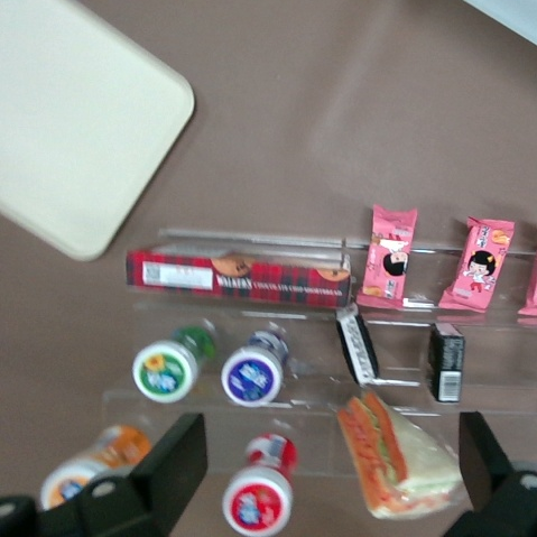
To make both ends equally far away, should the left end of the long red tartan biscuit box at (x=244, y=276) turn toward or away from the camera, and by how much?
turn it 15° toward the camera

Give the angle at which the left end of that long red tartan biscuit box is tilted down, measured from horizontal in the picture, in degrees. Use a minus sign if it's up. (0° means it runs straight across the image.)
-8

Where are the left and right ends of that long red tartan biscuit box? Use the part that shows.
(x=126, y=260) and (x=350, y=291)

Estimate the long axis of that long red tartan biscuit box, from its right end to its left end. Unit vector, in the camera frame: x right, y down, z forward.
[-0.97, -0.14, 0.20]

